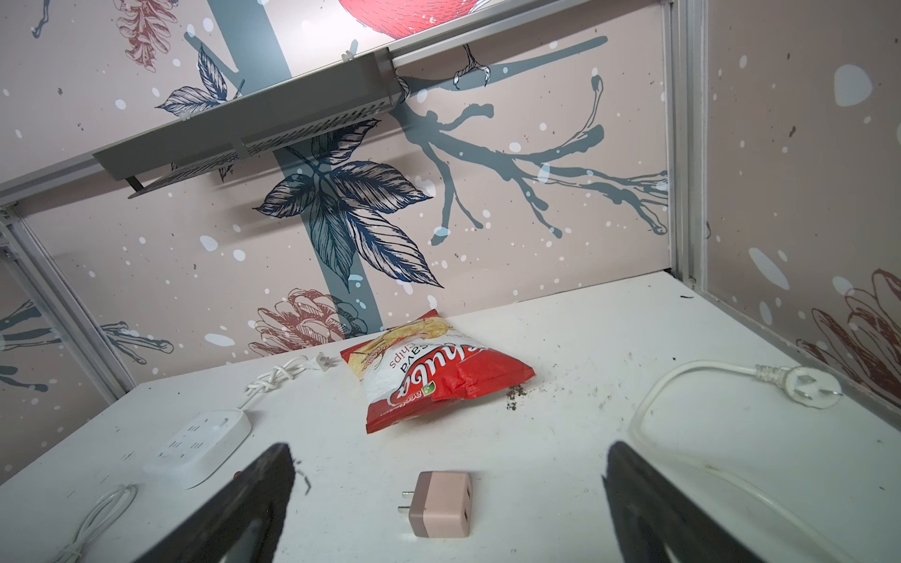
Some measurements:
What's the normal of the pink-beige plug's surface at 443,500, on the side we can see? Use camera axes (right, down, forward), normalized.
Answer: x=-0.22, y=-0.91, z=-0.36
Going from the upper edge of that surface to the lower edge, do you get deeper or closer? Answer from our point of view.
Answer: closer
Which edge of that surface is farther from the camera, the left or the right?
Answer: left
